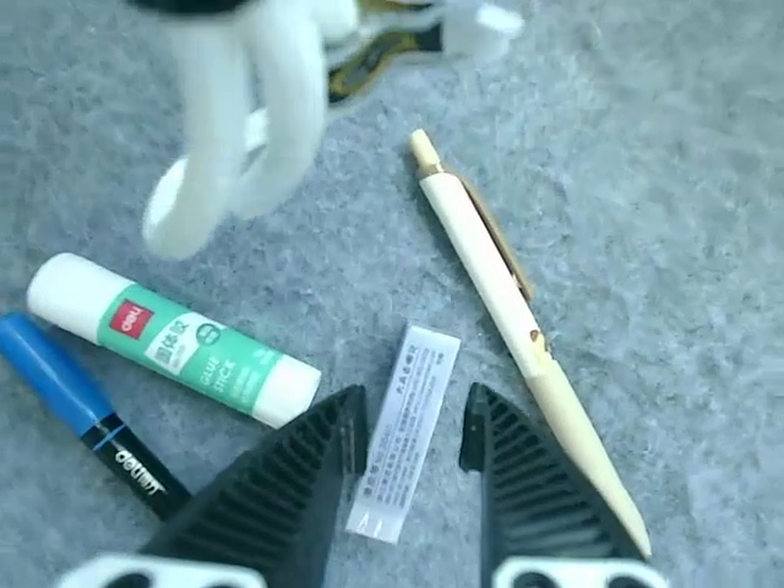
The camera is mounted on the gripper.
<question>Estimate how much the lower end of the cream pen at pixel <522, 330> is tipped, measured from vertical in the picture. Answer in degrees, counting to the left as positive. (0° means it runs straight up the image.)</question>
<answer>-28</answer>
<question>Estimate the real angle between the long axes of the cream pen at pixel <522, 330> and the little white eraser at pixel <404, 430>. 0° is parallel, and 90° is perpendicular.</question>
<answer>45 deg</answer>
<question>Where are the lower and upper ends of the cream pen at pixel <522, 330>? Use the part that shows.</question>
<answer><644, 557> and <415, 130></answer>
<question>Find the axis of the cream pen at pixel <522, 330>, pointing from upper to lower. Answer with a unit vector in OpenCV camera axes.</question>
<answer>(0.47, 0.88, -0.02)</answer>
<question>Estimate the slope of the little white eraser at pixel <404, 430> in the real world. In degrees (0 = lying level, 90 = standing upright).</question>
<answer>0 deg</answer>
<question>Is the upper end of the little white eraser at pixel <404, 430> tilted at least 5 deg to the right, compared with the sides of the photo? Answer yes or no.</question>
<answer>Yes</answer>
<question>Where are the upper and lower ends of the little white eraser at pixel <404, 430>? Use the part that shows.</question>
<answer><434, 331> and <372, 539></answer>
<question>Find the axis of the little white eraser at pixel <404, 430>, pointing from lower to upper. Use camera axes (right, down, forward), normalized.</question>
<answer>(0.29, -0.96, -0.01)</answer>
